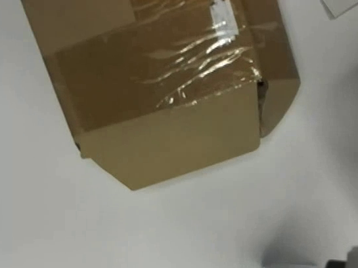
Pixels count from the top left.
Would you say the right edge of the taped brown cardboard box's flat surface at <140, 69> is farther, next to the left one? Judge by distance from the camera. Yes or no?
No
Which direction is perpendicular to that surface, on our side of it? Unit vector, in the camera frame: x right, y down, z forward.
(-0.24, 0.03, -0.97)
